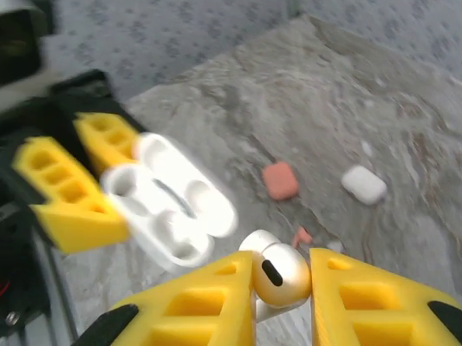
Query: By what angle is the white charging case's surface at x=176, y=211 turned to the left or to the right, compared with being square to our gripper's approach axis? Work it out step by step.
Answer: Normal (right, down, forward): [-0.20, -0.03, -0.98]
Fingers: [0.12, -0.52, 0.85]
Result: 4 degrees left
